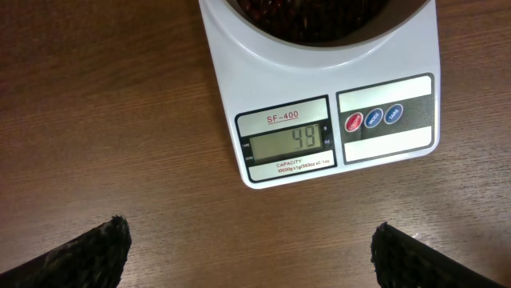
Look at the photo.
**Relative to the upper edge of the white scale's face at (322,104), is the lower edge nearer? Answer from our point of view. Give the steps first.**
Normal (right, down, forward): [0.00, 0.29, -0.96]
Result: No.

